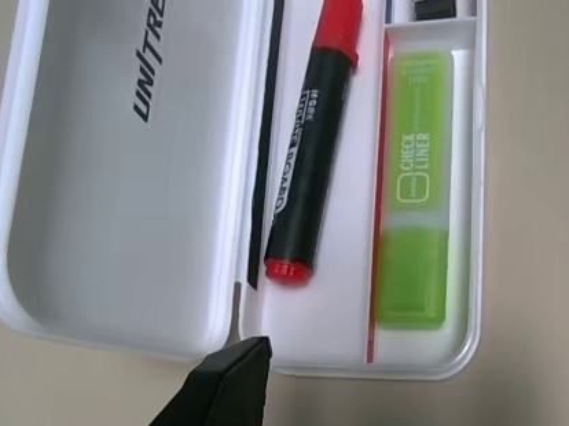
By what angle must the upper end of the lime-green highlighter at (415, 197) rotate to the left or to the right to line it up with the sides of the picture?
turn it 1° to the left
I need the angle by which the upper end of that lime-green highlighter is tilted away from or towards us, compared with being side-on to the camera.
25° away from us
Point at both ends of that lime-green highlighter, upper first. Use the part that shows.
(418, 51) and (413, 329)
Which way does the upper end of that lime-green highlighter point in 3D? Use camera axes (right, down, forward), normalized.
(0.08, -0.93, 0.36)
